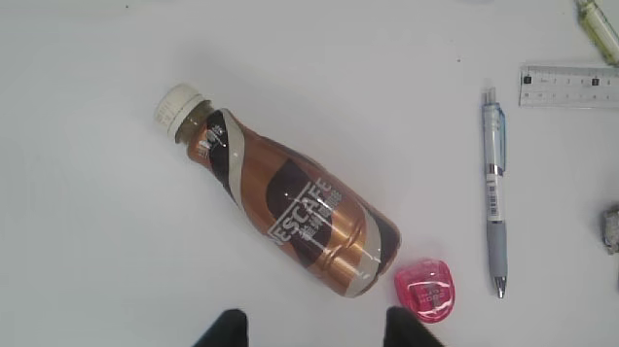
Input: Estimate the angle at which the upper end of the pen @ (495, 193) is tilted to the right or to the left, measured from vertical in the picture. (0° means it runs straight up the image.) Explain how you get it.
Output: Ends: upper (492, 87); lower (498, 297)
Result: left by 1 deg
